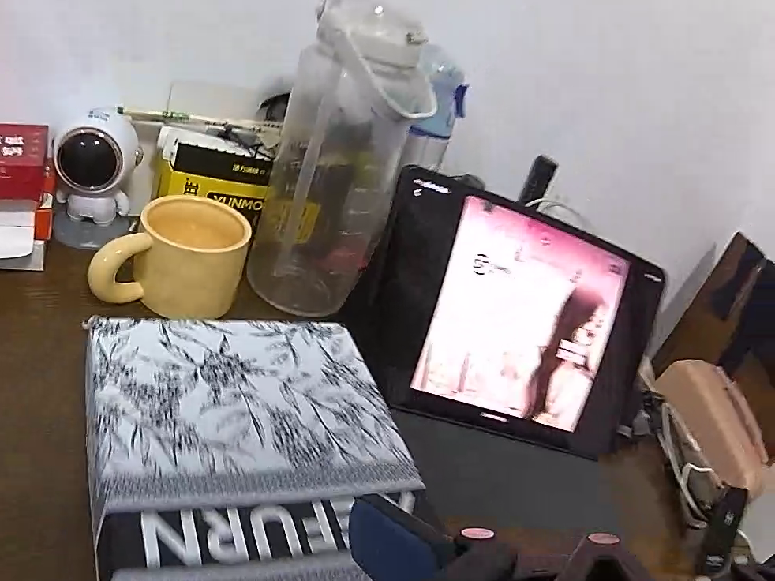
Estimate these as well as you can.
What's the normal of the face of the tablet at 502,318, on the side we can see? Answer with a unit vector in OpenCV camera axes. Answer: [0.23, 0.18, -0.96]
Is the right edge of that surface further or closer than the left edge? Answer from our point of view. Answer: Further.
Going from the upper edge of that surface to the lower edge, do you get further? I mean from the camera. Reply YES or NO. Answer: YES
